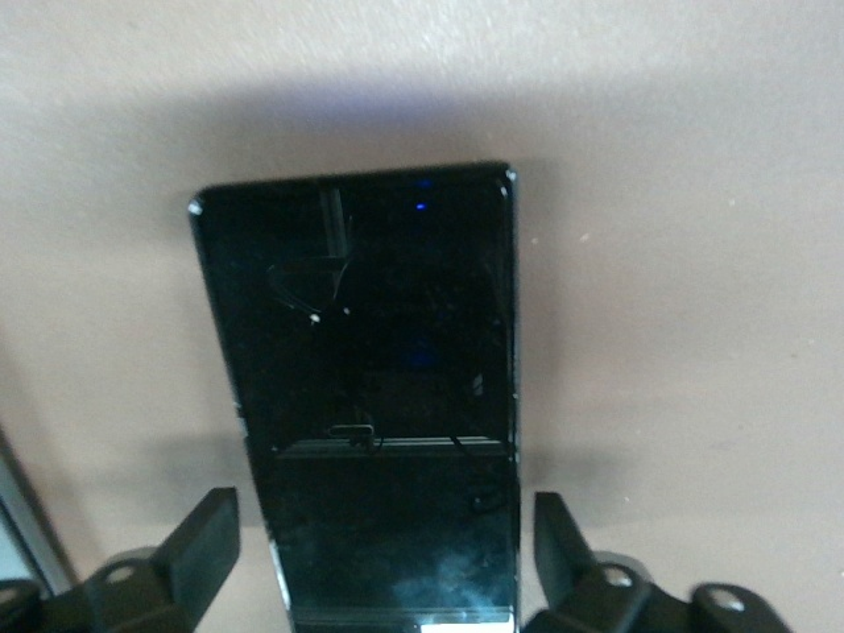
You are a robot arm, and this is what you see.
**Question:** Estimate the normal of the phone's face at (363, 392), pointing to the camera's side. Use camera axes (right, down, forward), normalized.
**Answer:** x=-0.01, y=0.37, z=-0.93

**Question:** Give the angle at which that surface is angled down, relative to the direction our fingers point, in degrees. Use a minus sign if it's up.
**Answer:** 15

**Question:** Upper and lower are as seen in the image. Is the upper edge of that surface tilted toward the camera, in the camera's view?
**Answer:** Yes

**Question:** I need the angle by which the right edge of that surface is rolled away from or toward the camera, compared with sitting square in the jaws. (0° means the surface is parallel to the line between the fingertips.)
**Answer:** Toward by 1°

